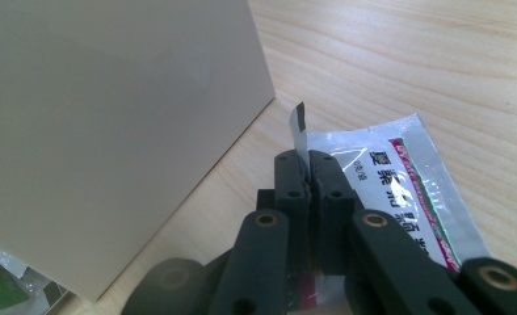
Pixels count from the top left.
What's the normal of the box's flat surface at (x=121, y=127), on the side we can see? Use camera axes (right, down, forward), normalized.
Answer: x=0.75, y=0.42, z=-0.51
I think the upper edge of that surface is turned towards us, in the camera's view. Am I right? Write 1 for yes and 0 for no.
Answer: 1
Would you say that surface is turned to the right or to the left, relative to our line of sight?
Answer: to the right
